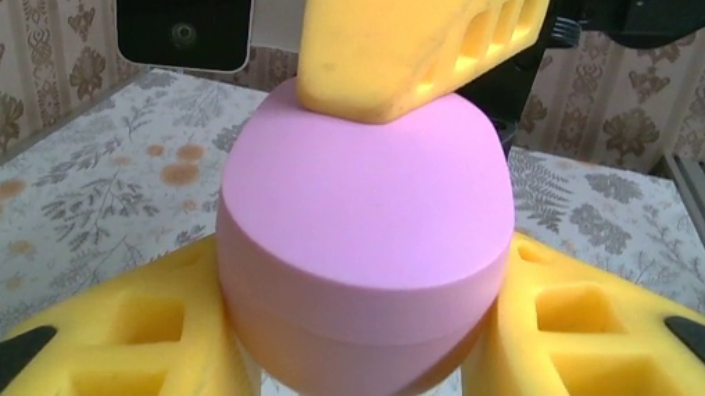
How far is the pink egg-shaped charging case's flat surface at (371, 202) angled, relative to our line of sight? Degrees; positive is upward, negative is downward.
48
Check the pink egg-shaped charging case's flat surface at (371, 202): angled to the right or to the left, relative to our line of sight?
Right
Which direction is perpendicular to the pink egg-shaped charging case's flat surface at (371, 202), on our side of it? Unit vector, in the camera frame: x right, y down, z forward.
(0.10, -0.74, -0.66)
